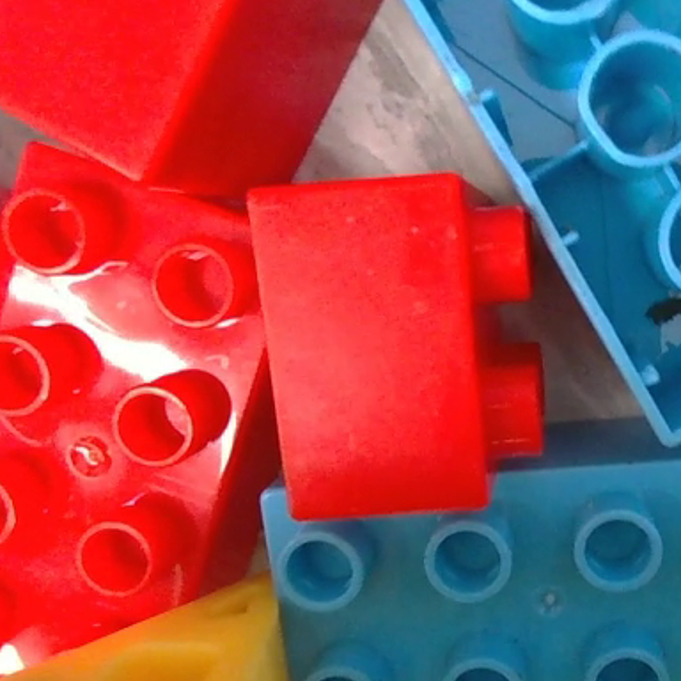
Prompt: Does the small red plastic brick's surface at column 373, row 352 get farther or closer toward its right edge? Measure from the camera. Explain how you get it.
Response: Normal (right, down, forward): x=-0.28, y=0.15, z=-0.95
Result: Closer

